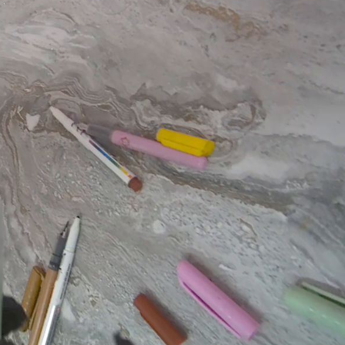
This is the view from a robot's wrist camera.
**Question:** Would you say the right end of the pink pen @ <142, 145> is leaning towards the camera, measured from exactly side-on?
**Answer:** Yes

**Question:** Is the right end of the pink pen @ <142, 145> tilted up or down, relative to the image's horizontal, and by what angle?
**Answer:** Down by 17 deg

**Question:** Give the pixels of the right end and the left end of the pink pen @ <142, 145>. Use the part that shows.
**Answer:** <206, 165> and <84, 127>

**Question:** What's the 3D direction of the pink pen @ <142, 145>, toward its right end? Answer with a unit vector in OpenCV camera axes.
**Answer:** [0.86, 0.29, -0.42]

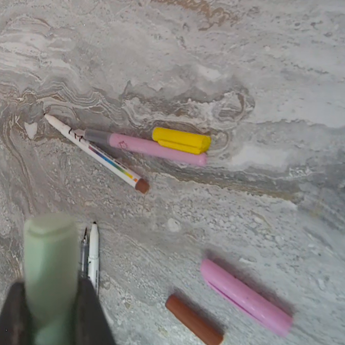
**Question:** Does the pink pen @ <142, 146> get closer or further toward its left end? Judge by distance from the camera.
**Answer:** Further

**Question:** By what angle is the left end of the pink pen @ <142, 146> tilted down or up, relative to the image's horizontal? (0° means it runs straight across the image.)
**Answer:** Up by 14 deg

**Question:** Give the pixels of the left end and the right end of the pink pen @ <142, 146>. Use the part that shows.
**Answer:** <84, 132> and <206, 162>

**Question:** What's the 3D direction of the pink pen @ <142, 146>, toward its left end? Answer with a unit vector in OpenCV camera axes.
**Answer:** [-0.90, -0.23, 0.38]

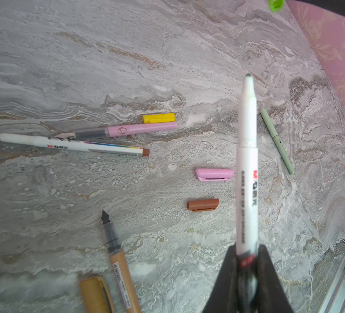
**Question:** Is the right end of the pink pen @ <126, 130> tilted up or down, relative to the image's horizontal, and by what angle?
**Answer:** Up by 6 deg

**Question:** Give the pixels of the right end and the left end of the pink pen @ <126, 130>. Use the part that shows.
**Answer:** <177, 124> and <55, 137>

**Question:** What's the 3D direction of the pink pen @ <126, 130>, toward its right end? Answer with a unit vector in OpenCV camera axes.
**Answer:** [0.95, -0.20, 0.24]

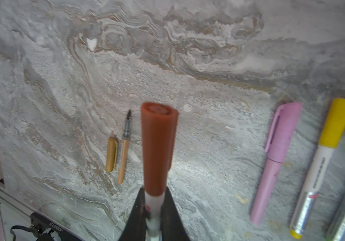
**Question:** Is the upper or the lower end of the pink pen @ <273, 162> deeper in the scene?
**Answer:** Lower

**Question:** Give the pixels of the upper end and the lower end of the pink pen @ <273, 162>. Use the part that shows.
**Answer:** <291, 101> and <254, 224>

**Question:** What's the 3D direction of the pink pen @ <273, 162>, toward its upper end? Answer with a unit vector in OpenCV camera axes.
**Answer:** [0.12, -0.97, -0.23]

